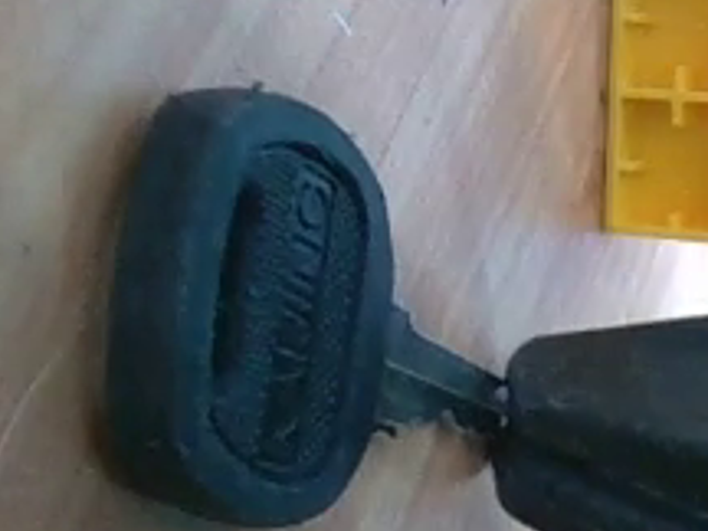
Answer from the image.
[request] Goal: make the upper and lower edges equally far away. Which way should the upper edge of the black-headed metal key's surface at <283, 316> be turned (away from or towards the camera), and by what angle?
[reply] Turn it 7 degrees away from the camera
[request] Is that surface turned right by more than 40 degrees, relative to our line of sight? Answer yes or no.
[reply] Yes
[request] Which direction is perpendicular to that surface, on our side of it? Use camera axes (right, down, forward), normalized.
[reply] (0.84, 0.06, -0.54)
